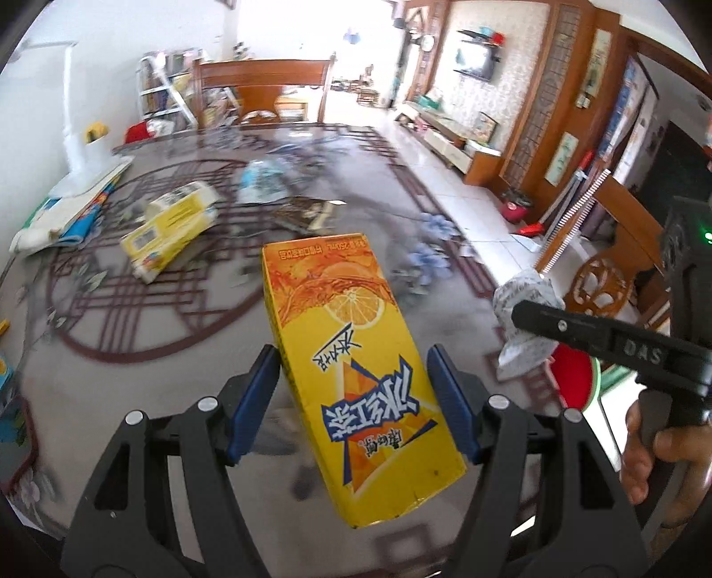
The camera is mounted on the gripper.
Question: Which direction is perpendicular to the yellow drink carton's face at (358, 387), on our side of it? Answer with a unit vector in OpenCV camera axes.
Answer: (0.23, -0.49, -0.84)

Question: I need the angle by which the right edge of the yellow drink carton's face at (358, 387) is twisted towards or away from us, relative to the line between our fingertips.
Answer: Away by 12 degrees

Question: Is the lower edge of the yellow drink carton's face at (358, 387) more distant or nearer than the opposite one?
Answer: Nearer

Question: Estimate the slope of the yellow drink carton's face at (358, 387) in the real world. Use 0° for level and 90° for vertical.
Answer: 11 degrees

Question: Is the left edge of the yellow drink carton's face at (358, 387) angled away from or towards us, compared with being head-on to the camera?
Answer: Towards

